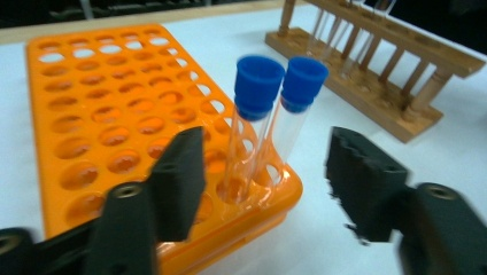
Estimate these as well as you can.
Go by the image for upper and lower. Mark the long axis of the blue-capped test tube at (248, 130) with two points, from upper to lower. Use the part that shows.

(263, 56) and (233, 203)

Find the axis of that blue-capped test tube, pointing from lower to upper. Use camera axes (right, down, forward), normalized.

x=0.12, y=-0.67, z=-0.73

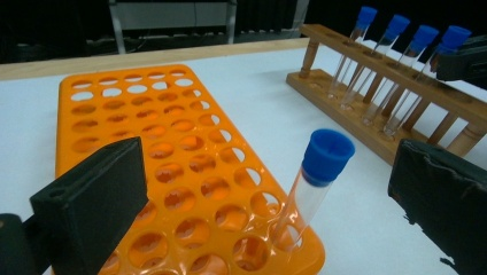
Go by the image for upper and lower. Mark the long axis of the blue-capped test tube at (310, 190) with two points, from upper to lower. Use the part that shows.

(338, 132) and (280, 249)

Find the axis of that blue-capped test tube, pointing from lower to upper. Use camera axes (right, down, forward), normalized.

x=0.15, y=-0.76, z=-0.63

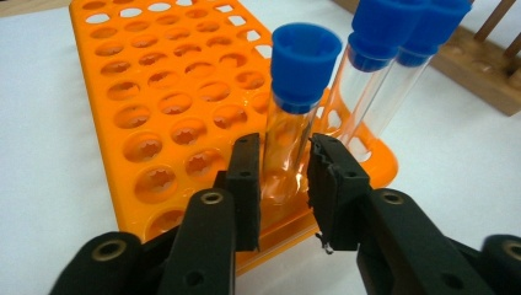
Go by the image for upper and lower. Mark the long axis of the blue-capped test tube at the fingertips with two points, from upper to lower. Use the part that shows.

(312, 24) and (272, 203)

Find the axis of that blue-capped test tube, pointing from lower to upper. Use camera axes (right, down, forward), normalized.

x=0.05, y=-0.57, z=-0.82

